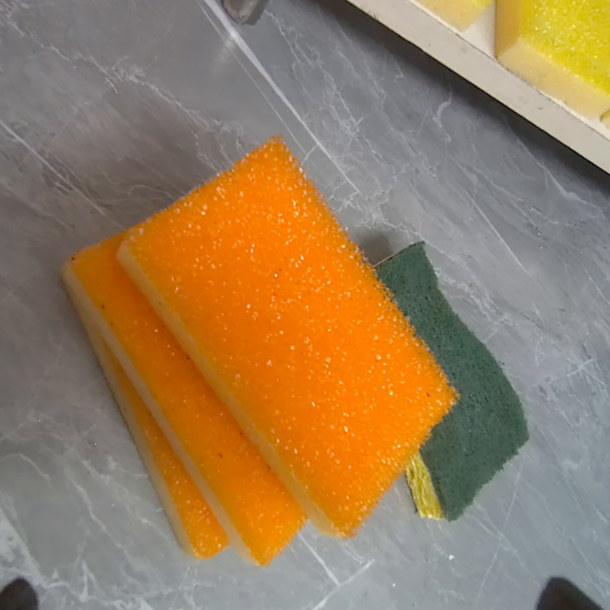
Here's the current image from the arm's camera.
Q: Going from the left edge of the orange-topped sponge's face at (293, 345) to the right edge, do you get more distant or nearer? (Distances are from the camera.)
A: More distant.
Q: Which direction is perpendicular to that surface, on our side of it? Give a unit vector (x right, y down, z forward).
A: x=0.42, y=-0.23, z=-0.88
